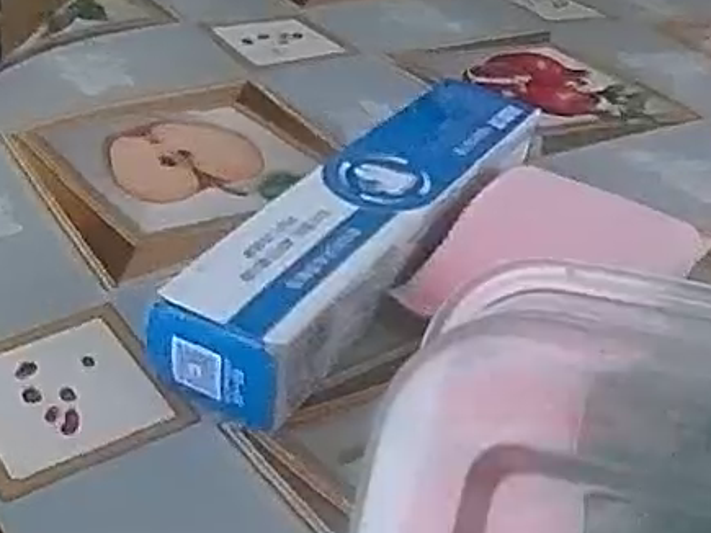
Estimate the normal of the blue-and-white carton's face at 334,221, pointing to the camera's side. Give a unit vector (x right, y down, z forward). [0.09, -0.83, -0.56]
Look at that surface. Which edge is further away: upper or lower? The upper edge.
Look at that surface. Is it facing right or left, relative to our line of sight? Right.
